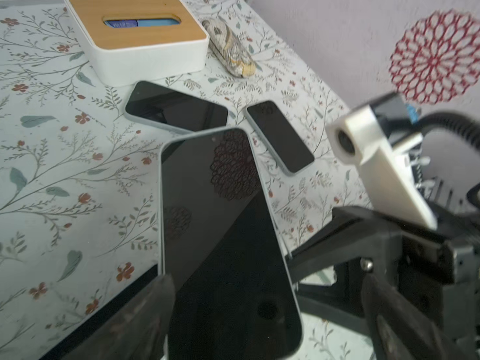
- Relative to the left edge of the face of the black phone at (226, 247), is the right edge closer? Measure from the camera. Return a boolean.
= True
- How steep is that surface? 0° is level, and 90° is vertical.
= 21°.
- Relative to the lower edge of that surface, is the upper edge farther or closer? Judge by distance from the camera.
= Farther.
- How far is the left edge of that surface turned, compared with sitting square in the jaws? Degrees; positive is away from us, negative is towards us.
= -2
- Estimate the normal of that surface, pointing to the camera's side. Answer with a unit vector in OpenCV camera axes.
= (-0.09, -0.45, -0.89)
